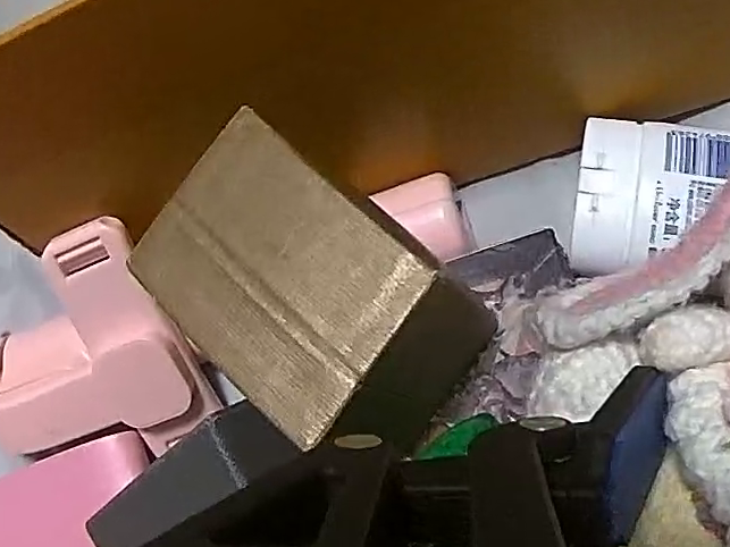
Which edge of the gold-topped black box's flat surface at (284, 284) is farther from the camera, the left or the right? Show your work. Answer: Normal (right, down, forward): (-0.33, -0.20, -0.92)
Result: left
